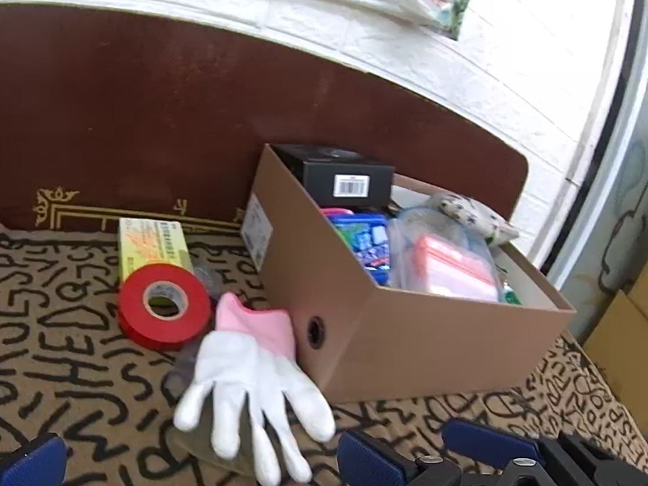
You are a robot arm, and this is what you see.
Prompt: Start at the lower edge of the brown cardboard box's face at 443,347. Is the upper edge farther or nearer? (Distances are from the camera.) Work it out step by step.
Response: Normal (right, down, forward): [0.37, 0.55, -0.75]
Result: nearer

